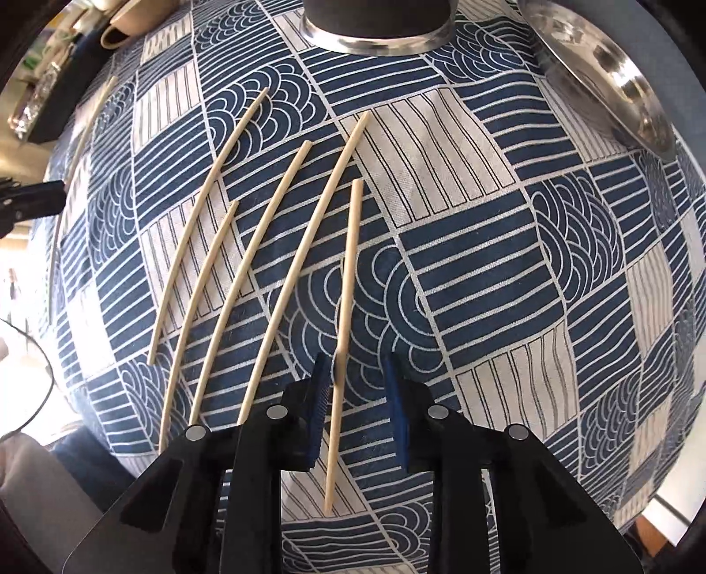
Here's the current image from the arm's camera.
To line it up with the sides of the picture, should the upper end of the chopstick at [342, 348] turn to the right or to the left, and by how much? Turn it left by 5 degrees
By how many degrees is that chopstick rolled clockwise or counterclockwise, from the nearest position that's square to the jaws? CW by 5 degrees
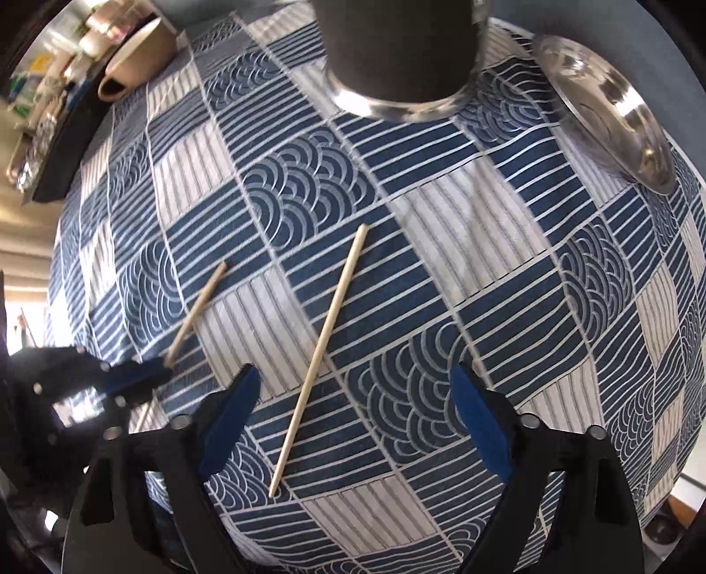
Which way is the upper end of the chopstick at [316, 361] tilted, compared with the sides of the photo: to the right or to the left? Right
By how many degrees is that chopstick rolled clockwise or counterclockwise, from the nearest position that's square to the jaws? CW by 20 degrees
